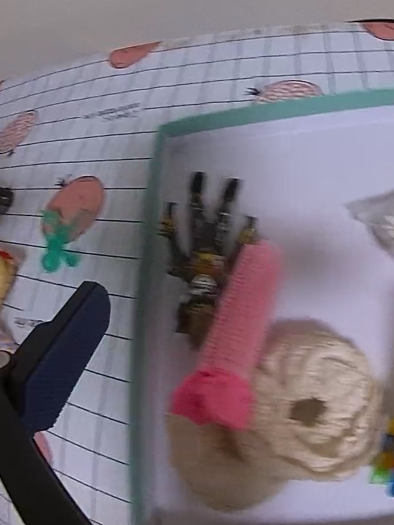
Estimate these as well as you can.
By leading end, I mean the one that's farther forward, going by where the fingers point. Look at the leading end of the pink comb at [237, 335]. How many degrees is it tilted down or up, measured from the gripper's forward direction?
25° up

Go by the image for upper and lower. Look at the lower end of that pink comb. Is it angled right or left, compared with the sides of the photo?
left

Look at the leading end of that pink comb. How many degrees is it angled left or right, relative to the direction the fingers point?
16° right

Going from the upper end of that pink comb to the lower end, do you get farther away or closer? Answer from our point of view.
closer

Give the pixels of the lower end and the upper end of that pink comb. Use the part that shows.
[206, 426] and [266, 242]

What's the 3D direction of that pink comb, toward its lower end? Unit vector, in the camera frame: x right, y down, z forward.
x=-0.35, y=0.77, z=-0.53

